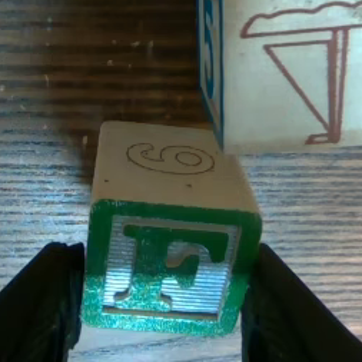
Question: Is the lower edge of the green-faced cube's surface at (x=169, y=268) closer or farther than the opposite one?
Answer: Farther

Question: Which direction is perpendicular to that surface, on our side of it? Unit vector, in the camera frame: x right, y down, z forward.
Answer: (0.08, 0.44, -0.90)

